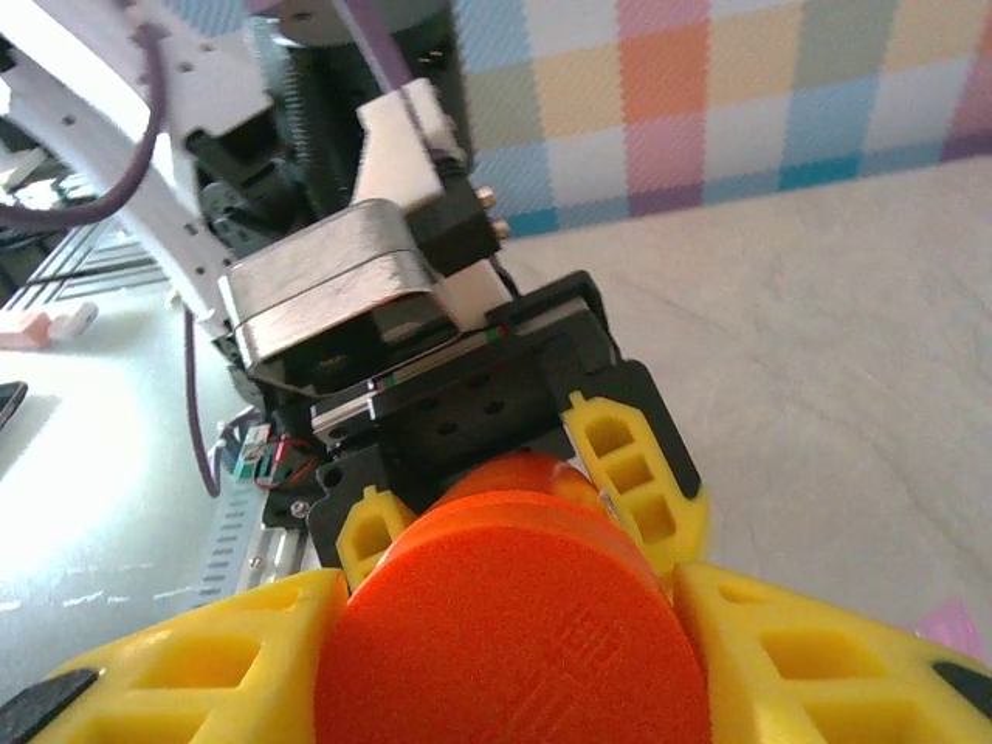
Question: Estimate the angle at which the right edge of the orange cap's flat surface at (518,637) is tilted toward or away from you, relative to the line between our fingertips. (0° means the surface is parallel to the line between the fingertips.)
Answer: 6° toward me.

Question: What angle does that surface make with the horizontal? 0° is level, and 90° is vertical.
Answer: 38°.

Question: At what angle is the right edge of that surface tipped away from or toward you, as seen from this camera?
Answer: 4° toward me.

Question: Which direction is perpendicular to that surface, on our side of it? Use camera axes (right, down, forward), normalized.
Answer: x=-0.10, y=-0.09, z=-0.99

